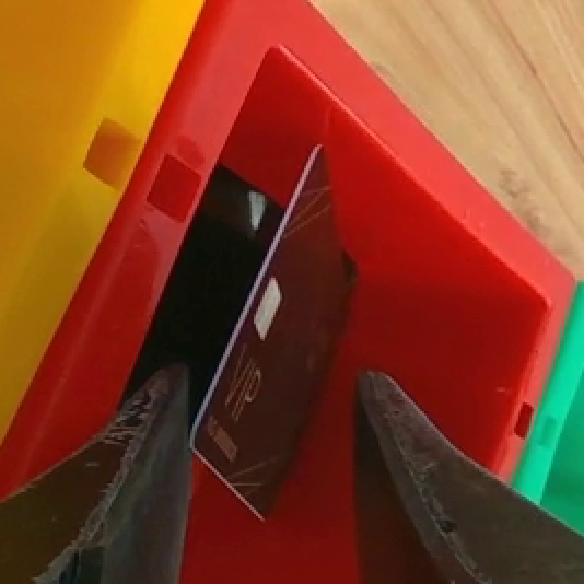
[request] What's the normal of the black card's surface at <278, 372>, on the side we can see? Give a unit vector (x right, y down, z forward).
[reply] x=0.85, y=0.34, z=-0.39
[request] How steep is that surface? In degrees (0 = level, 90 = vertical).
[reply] 21 deg
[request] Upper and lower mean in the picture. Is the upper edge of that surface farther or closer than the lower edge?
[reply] closer
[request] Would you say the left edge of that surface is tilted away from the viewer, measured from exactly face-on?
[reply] no
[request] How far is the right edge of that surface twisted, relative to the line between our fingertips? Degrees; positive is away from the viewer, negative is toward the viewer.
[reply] 58
